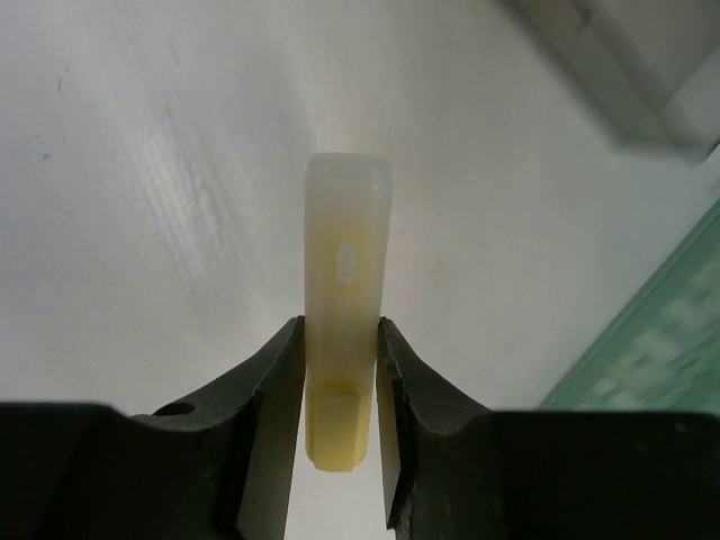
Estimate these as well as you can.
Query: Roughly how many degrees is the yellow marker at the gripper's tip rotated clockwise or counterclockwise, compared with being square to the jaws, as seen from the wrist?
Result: Clockwise by 2°
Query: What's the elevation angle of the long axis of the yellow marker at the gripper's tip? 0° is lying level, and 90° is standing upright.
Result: 1°
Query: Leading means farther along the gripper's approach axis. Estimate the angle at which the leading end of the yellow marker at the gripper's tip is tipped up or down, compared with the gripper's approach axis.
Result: Up by 58°
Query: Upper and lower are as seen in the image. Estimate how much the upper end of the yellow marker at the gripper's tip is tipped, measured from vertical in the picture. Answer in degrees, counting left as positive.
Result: -1
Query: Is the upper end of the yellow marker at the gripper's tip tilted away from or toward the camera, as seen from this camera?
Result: Toward
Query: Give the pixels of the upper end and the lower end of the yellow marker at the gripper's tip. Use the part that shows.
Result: (344, 154) and (337, 470)
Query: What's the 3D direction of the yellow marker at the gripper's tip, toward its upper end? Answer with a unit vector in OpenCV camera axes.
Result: [0.04, -0.95, -0.31]
